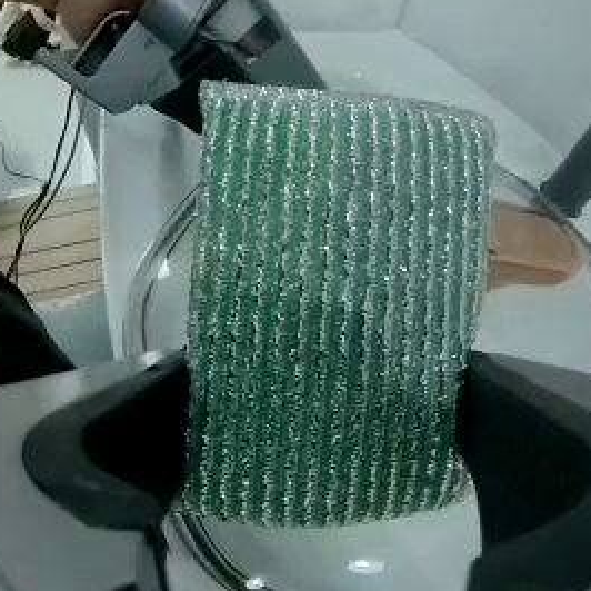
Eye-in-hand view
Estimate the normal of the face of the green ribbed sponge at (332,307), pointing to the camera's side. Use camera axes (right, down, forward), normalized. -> [0.00, 0.19, -0.98]
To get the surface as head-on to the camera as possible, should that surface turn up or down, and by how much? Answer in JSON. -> {"turn": "up", "degrees": 13}
